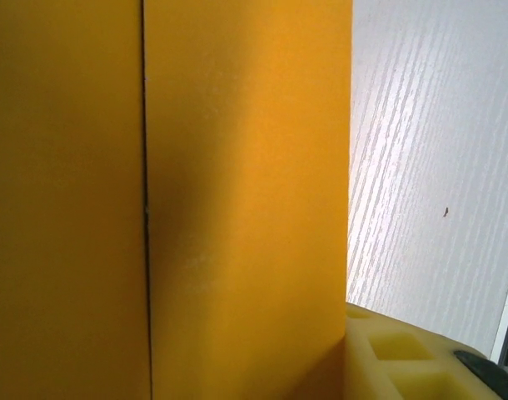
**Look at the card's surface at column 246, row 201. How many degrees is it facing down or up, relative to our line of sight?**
down by 4 degrees

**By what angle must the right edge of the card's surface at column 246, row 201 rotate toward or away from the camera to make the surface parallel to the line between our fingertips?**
turn it toward the camera by 10 degrees

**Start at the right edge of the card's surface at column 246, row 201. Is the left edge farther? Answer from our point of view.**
nope

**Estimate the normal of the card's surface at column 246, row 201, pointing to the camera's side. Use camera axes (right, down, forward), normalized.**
[0.20, 0.07, -0.98]

